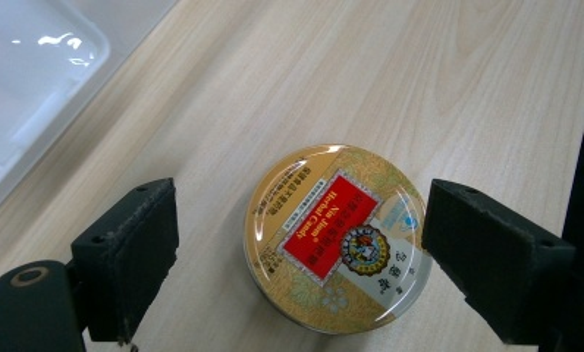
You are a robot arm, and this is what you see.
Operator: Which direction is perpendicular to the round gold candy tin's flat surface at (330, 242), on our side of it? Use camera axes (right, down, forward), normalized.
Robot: x=0.06, y=-0.35, z=-0.93
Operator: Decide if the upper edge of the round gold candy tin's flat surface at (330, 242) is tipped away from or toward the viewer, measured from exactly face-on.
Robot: Away
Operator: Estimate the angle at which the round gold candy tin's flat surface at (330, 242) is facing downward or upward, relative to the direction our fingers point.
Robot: Up by 38 degrees
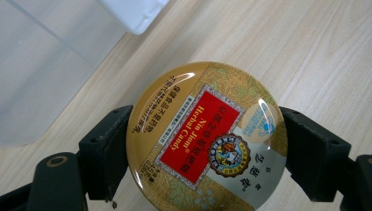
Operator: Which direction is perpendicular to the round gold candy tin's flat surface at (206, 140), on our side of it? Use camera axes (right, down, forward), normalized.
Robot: x=0.02, y=-0.10, z=-1.00
